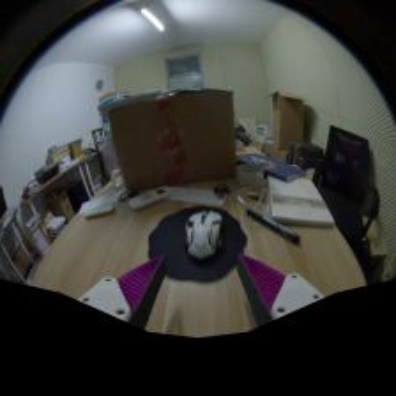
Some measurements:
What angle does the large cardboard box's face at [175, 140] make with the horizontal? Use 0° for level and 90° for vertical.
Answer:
90°
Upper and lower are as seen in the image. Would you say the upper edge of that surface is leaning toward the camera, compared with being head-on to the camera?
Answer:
Yes
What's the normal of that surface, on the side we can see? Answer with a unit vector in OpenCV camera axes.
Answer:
(0.08, 0.49, -0.87)
